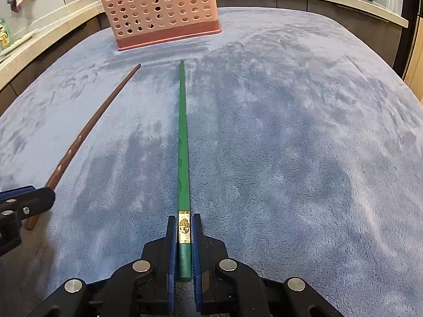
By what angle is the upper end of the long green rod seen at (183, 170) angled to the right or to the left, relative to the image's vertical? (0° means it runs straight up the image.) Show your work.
Ends: upper (182, 60); lower (185, 280)
Result: left by 1°
